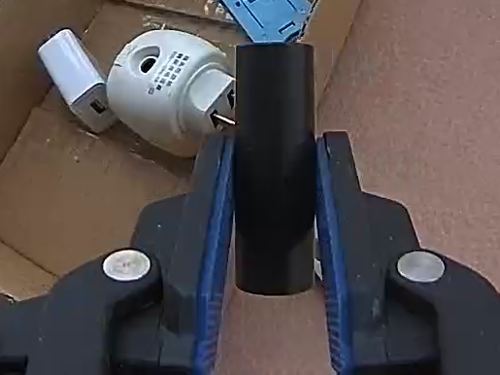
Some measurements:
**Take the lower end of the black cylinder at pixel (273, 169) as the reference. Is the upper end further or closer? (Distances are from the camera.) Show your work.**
Ends: upper (271, 42); lower (276, 296)
Axis, lower to upper (right, down, forward): (-0.02, -0.98, -0.18)
Result: closer

